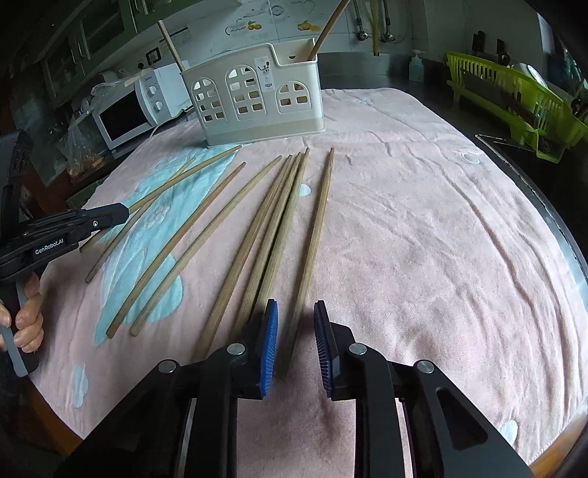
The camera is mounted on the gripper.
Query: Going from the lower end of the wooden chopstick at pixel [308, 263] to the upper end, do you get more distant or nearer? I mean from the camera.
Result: more distant
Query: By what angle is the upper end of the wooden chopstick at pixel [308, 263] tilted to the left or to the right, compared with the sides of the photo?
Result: 13° right
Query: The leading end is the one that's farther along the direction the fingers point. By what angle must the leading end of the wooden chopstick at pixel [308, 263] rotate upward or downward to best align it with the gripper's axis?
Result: turn it 40° down
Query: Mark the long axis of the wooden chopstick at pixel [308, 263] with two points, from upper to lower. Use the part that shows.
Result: [333, 147] and [280, 378]
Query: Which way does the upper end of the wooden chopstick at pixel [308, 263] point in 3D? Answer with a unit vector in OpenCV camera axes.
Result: [0.22, -0.77, 0.60]
